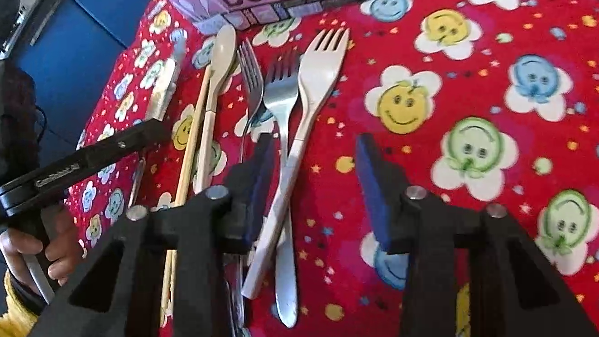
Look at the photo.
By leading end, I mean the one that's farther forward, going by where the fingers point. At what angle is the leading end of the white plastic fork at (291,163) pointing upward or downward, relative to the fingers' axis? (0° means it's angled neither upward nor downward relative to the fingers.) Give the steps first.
Ends: upper (332,24); lower (251,299)
Axis, lower to upper (right, down, forward): [0.27, -0.95, 0.15]
Fingers: [0.04, -0.57, 0.82]
Result: 46° up

